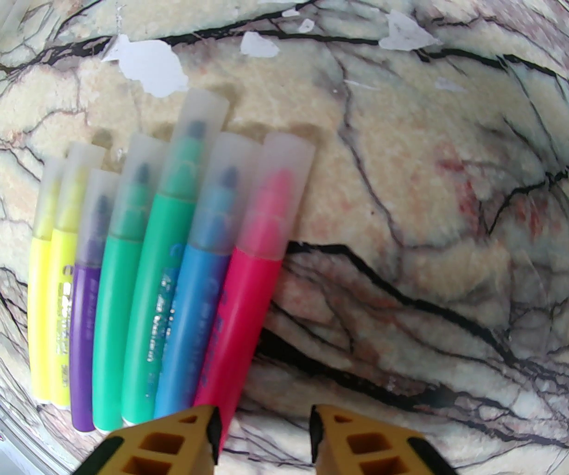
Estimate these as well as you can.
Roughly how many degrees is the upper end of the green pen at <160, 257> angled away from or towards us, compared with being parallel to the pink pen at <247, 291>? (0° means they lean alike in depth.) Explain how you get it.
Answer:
Ends: upper <207, 91>; lower <137, 425>
Axis, lower to upper (right, down, forward): [0.25, -0.97, -0.02]
Other ends: upper <291, 134>; lower <206, 443>
Other axis, lower to upper: [0.27, -0.96, -0.03]
Result: away by 1°
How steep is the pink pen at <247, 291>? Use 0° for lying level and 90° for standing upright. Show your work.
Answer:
Ends: lower <206, 443>; upper <291, 134>
Axis, upper to lower (right, down, forward): [-0.27, 0.96, 0.03]
Up: [-0.13, 0.07, -0.99]
Result: 4°
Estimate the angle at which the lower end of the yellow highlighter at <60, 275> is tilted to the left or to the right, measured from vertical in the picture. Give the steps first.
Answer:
Ends: lower <63, 408>; upper <84, 142>
Result: left by 4°
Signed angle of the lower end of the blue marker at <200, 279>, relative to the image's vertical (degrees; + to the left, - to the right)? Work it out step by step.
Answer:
Ends: lower <170, 421>; upper <240, 135>
Result: 14
